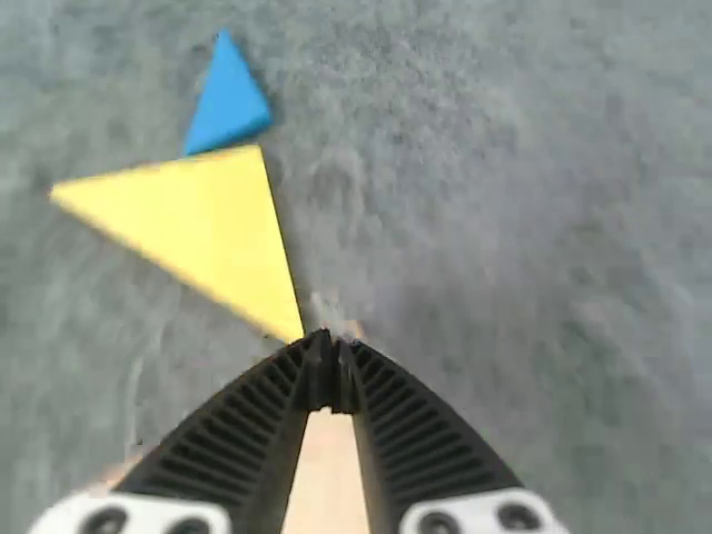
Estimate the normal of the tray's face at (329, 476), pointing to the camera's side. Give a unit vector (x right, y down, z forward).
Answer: [0.09, -0.05, -1.00]
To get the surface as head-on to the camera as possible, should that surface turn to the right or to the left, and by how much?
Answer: Turn it left by 2°.
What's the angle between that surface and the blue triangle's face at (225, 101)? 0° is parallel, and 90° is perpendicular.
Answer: 5°.
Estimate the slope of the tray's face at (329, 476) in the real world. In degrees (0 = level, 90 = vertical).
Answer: 3°.
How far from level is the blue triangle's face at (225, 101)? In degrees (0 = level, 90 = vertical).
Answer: 2°.
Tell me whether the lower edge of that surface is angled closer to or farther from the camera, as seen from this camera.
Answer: Closer.
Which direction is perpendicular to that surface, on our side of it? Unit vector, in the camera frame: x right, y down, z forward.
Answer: [0.10, -0.14, -0.98]
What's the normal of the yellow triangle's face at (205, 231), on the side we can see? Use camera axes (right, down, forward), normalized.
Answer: [0.11, -0.07, -0.99]
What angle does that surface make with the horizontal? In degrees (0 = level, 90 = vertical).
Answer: 2°.
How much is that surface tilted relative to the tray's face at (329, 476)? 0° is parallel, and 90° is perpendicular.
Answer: 2°.
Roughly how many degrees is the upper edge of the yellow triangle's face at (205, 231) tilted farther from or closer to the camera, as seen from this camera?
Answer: Farther by 8°.
